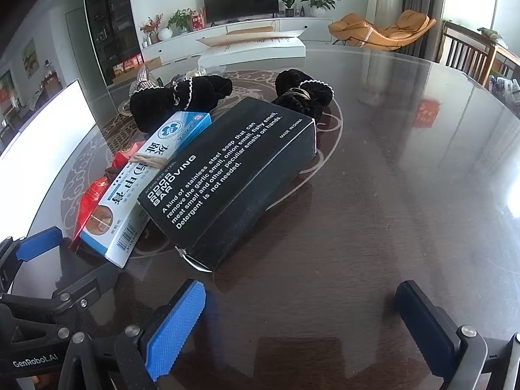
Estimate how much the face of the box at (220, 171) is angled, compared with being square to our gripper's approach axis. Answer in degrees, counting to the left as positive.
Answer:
5
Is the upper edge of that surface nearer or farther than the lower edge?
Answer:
Farther.
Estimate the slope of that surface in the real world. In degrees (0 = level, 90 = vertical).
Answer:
9 degrees.
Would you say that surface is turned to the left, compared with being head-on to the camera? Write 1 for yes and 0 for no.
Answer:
1
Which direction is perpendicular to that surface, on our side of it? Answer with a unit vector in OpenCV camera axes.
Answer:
x=-0.20, y=-0.52, z=-0.83
